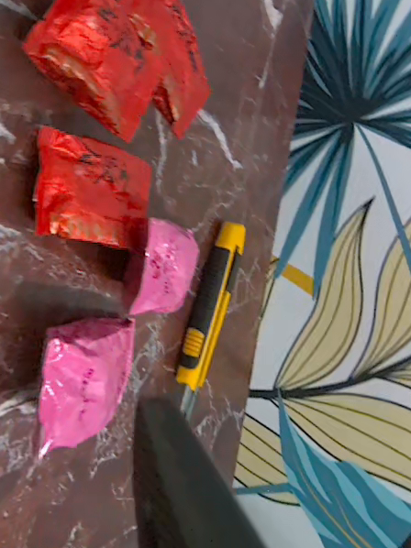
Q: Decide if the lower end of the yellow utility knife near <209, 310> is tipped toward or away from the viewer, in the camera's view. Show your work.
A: Ends: lower <182, 405>; upper <234, 221>
Axis, upper to lower (right, down, forward): x=-0.32, y=0.92, z=-0.23
Result: toward
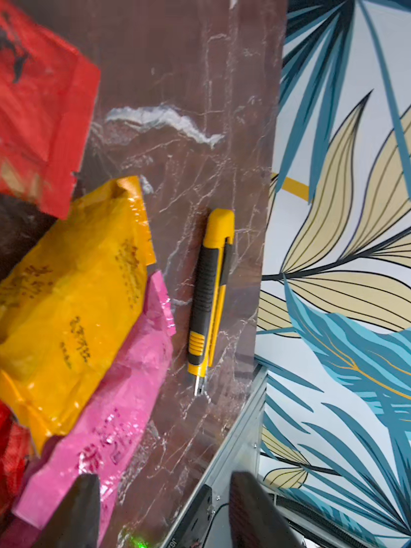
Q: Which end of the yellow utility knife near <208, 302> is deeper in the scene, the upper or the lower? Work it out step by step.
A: Ends: upper <223, 209>; lower <194, 394>
Axis, lower to upper (right, down, forward): x=0.15, y=-0.97, z=-0.19
Result: lower
